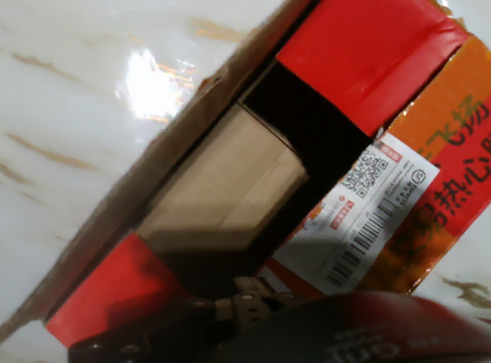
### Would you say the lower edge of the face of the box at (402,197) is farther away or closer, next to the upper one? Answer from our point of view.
Farther away.

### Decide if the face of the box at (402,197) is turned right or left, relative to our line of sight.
Right.

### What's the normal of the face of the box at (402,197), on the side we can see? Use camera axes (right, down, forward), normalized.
(0.26, 0.12, -0.96)

